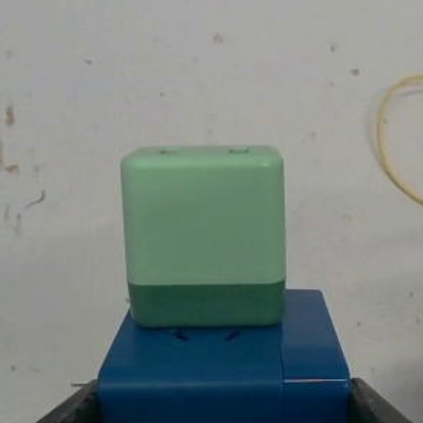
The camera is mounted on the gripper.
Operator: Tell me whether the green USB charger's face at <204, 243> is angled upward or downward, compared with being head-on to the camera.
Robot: down
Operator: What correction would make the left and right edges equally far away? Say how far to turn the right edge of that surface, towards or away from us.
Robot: turn it away from us by 3°
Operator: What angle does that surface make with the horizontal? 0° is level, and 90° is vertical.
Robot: 37°
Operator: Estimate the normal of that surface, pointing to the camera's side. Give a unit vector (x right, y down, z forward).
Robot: (-0.04, 0.18, -0.98)
